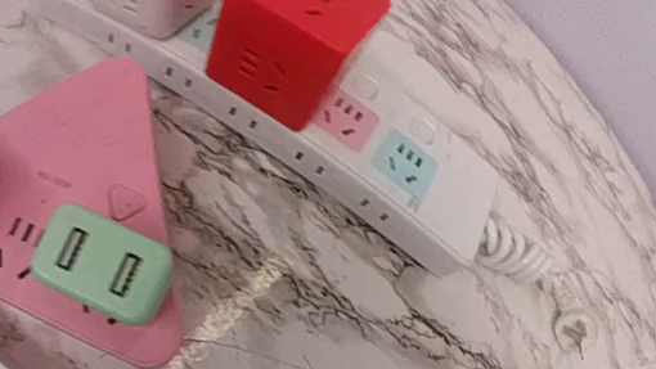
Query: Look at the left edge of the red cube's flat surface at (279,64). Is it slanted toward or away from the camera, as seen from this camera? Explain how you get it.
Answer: Normal (right, down, forward): (-0.42, 0.70, -0.58)
Result: Away.
